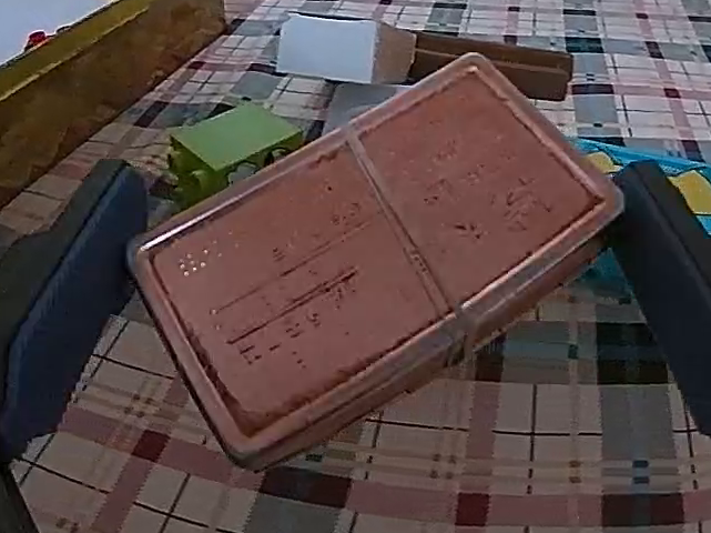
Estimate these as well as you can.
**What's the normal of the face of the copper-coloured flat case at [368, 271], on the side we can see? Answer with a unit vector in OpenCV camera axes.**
x=-0.06, y=-0.38, z=-0.92

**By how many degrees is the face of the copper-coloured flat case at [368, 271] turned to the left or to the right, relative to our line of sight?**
Left by 3 degrees.

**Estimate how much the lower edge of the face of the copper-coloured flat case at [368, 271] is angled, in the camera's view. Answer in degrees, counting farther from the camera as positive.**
-22

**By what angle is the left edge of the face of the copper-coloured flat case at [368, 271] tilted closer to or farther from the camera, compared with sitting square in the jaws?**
Farther by 2 degrees.

